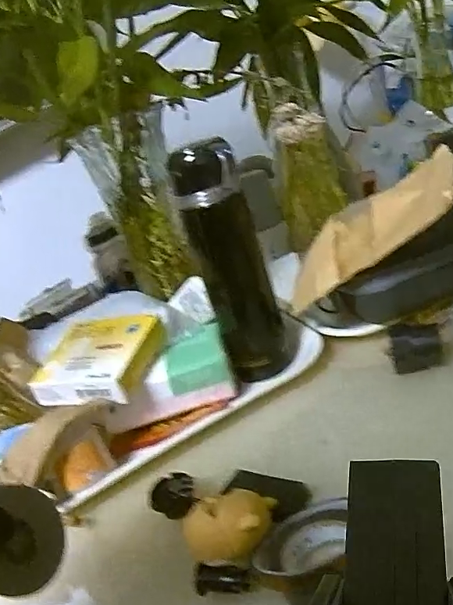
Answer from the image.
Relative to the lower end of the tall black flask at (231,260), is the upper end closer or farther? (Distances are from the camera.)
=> Closer.
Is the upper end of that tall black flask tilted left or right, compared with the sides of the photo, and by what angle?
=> 18° left.
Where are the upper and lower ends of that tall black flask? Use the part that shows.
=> (194,143) and (271,377)
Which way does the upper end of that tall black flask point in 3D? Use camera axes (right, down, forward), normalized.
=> (-0.32, -0.88, -0.34)
